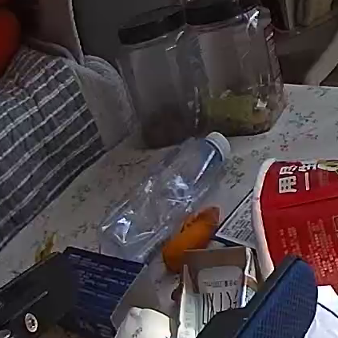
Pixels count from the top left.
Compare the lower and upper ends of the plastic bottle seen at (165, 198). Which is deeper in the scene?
the upper end
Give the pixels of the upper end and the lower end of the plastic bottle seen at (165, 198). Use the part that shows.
(225, 137) and (109, 261)
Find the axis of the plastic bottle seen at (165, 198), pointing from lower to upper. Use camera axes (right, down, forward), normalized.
(0.64, -0.57, 0.51)
